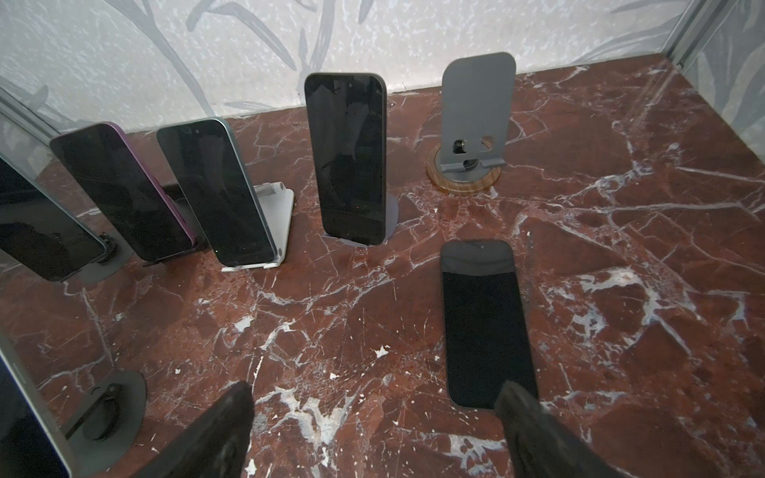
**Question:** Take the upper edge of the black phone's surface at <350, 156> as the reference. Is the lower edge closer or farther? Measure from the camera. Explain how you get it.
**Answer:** Normal (right, down, forward): [-0.31, 0.52, -0.79]
Result: Farther.

